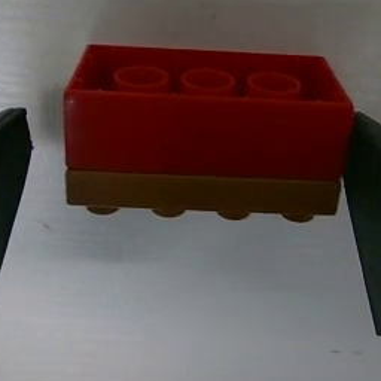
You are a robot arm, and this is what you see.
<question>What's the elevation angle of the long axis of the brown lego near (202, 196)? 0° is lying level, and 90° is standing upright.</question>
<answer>1 degree</answer>
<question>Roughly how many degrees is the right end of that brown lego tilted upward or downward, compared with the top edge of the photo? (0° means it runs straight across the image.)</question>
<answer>Downward by 3 degrees</answer>
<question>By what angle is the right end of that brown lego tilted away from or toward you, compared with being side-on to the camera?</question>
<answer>Away from me by 4 degrees</answer>
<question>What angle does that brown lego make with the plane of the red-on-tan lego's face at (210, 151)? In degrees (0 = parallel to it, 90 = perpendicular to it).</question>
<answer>0 degrees</answer>
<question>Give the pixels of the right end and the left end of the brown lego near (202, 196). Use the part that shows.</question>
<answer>(340, 202) and (66, 189)</answer>
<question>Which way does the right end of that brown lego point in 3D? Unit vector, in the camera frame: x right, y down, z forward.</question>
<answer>(1.00, 0.05, 0.04)</answer>
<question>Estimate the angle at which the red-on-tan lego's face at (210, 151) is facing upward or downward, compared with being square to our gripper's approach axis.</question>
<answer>Upward by 30 degrees</answer>
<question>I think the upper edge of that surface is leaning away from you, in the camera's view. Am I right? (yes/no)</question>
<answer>No</answer>
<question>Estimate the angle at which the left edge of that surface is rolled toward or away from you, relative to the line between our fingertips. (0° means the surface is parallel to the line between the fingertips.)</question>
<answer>Toward me by 2 degrees</answer>
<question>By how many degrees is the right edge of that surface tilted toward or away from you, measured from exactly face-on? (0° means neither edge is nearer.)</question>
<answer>Away from me by 2 degrees</answer>
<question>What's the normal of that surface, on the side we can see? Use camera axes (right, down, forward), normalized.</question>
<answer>(0.00, 0.54, -0.84)</answer>
